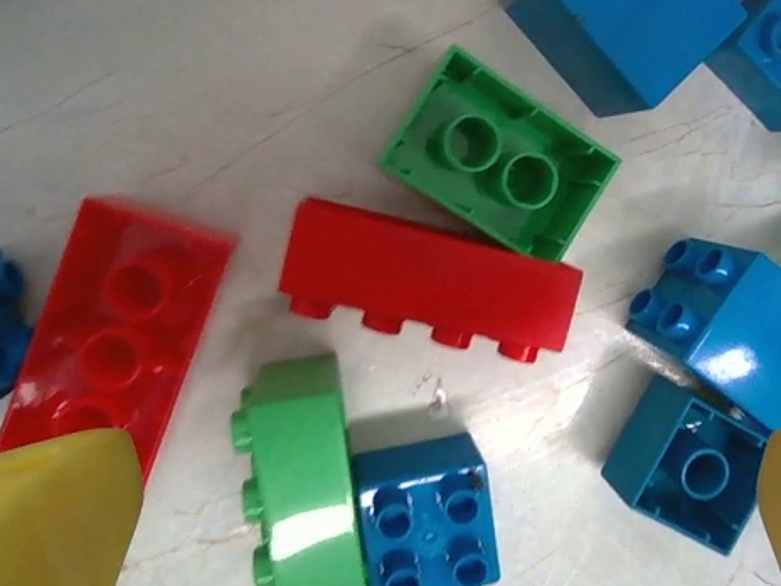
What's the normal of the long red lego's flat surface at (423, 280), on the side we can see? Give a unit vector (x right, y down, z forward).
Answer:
x=0.09, y=0.18, z=-0.98
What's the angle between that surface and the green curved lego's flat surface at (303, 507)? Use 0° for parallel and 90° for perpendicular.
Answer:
2 deg
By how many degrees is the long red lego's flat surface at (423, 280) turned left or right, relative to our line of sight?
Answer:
right by 8 deg
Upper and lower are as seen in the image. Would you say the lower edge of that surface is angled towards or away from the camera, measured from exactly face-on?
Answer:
away from the camera
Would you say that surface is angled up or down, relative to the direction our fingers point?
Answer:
up
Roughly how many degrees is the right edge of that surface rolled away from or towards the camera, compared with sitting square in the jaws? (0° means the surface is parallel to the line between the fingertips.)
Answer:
away from the camera by 10 deg
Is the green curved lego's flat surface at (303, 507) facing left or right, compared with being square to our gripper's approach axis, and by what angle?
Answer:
right by 8 deg
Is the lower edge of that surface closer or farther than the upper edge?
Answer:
farther
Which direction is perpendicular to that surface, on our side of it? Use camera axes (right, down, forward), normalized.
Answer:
x=0.05, y=0.18, z=-0.98
